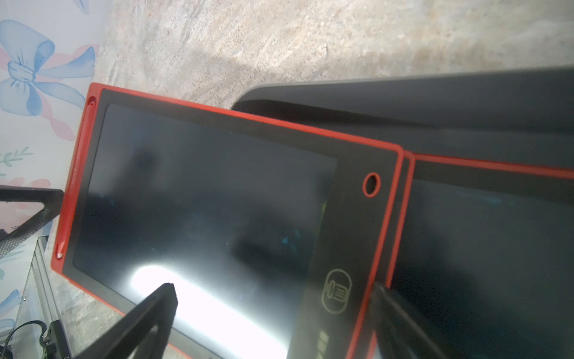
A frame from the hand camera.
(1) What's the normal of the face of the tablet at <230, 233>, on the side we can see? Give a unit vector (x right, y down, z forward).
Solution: (-0.26, -0.08, -0.96)
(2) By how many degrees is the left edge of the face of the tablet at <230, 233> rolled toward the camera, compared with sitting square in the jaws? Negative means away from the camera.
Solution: -18
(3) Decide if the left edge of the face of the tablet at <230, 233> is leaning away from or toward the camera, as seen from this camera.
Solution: away from the camera
